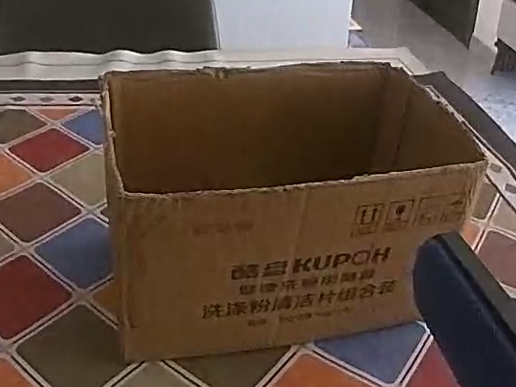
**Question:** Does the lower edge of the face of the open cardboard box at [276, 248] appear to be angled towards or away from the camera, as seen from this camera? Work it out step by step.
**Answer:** Normal (right, down, forward): (0.24, 0.62, -0.75)
Result: Away

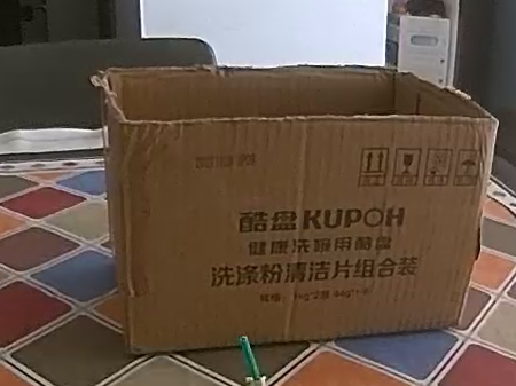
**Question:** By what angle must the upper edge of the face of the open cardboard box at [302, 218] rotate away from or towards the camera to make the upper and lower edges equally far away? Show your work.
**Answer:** Normal (right, down, forward): (0.23, 0.38, -0.89)
Result: Turn it away from the camera by 26°

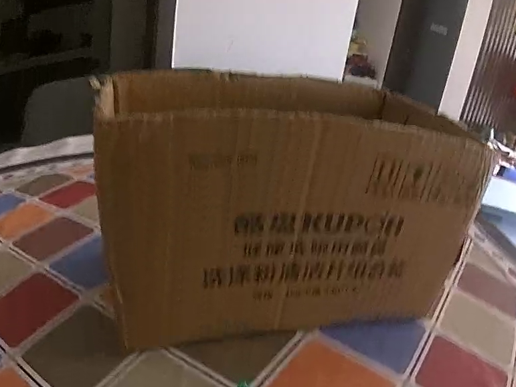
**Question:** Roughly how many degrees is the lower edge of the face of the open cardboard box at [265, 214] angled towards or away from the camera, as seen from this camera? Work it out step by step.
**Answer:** Normal (right, down, forward): (0.24, 0.44, -0.86)
Result: Away by 30°

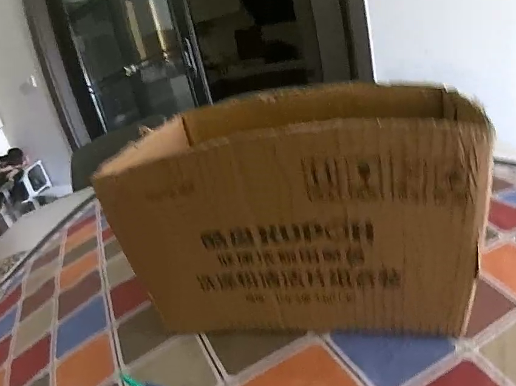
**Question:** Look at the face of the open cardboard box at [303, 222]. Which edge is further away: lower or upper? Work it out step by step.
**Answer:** Normal (right, down, forward): (-0.27, 0.45, -0.85)
Result: Lower

